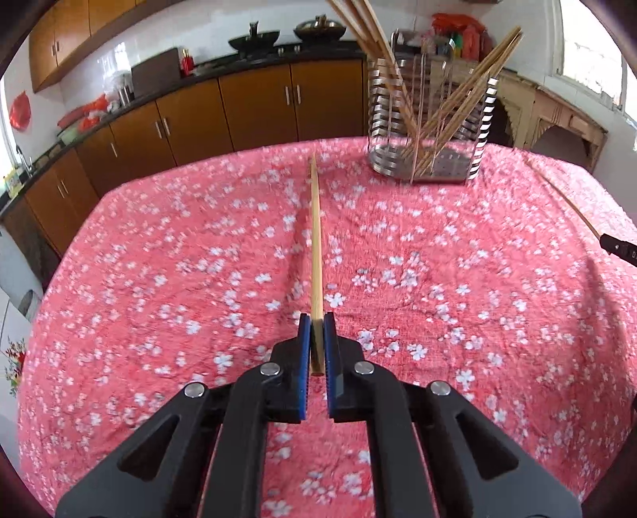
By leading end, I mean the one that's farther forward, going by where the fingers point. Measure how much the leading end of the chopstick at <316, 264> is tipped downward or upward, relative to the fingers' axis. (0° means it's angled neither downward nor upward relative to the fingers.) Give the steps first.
Ends: upper <314, 153>; lower <319, 375>
Axis, lower to upper (right, down, forward): x=-0.02, y=-0.72, z=0.69
Fingers: x=-0.01, y=-0.26, z=0.96
Result: 31 degrees up.
